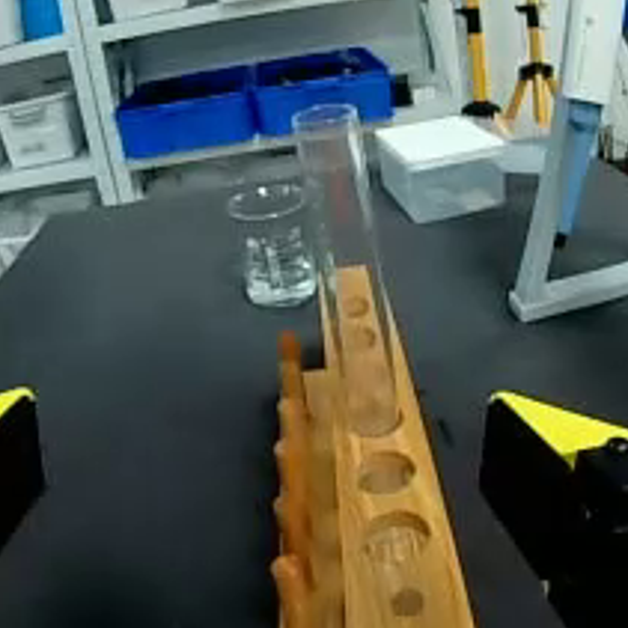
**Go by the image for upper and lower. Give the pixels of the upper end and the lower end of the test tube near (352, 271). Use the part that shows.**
(320, 106) and (381, 436)

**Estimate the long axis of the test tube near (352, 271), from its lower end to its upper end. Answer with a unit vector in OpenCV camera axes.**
(-0.19, -0.85, -0.50)

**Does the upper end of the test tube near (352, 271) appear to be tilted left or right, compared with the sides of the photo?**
left

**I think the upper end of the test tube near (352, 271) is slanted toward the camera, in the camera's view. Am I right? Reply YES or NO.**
YES

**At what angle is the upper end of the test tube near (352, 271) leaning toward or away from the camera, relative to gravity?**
1° away

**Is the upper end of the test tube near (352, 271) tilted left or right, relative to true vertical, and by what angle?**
3° left

